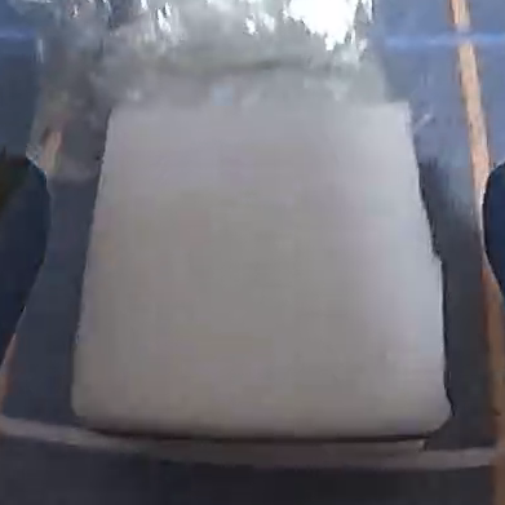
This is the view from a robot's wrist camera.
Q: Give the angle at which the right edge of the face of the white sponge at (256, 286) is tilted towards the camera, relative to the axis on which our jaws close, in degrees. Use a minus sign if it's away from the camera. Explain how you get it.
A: Normal (right, down, forward): [-0.13, -0.39, -0.91]
Line between the fingertips: [1.00, 0.00, -0.01]
Result: 7
